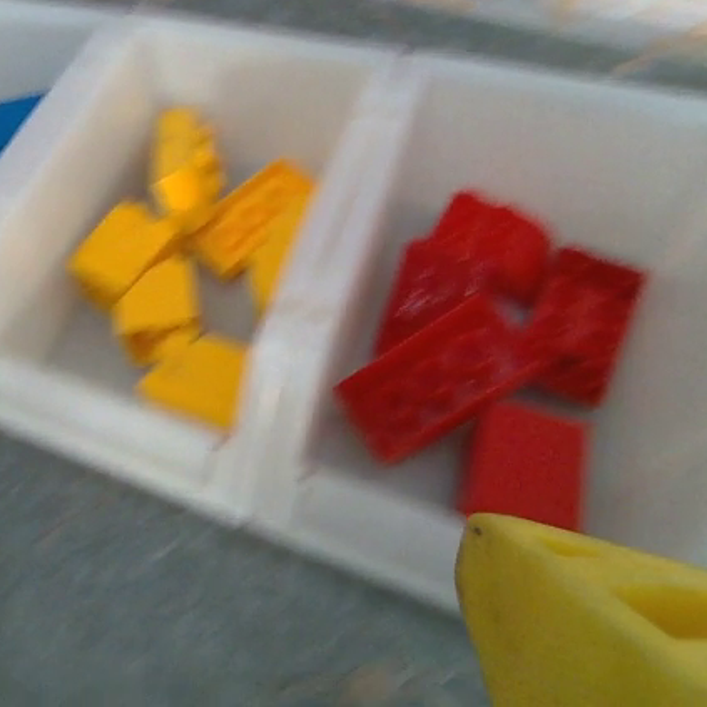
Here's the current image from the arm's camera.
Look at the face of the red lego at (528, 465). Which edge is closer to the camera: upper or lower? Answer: Lower
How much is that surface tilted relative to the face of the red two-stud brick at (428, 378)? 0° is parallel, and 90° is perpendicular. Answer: 15°
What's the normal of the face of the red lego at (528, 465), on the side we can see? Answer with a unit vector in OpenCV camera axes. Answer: x=0.06, y=-0.44, z=-0.90
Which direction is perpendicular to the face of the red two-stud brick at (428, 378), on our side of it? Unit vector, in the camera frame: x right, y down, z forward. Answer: x=-0.11, y=-0.24, z=-0.96
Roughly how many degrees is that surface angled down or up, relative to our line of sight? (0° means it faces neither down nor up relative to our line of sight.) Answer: Up by 12°
